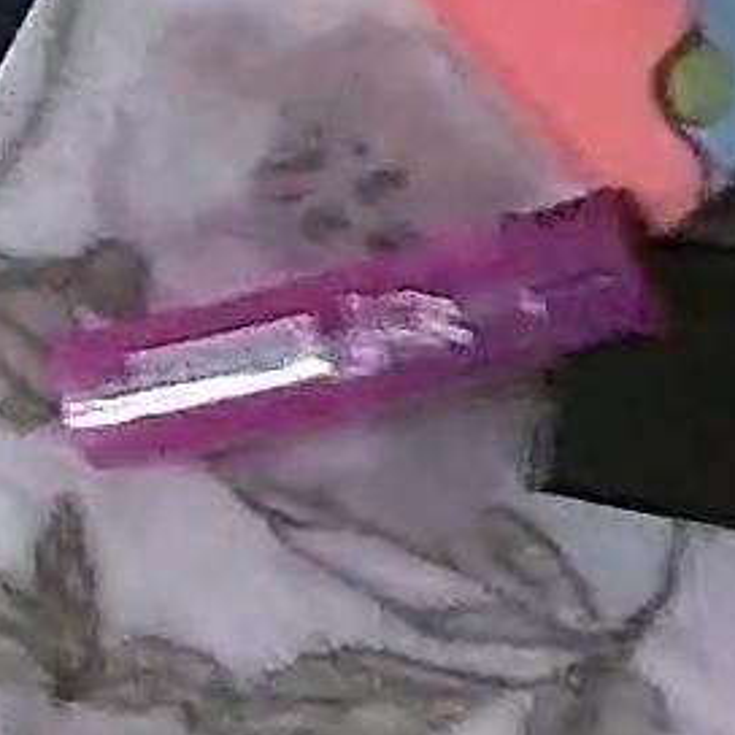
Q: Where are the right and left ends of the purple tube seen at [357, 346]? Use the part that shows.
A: [648, 251] and [61, 420]
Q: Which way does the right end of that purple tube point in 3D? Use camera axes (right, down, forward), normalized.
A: (0.90, -0.31, -0.31)
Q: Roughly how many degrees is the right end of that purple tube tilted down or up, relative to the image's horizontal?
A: Up by 16°
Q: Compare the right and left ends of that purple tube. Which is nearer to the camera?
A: The right end
